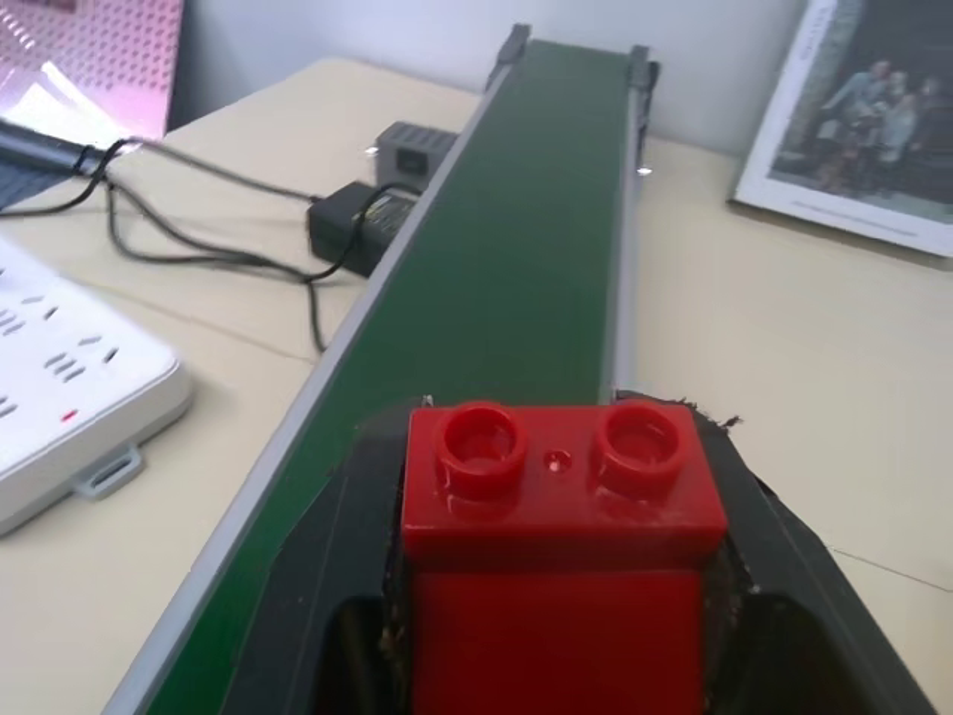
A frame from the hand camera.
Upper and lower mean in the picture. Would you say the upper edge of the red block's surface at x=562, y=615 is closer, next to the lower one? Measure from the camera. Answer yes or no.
Yes.
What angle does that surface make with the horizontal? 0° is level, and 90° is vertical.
55 degrees.
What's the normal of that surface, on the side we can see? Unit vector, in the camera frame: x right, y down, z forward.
[0.00, 0.14, -0.99]
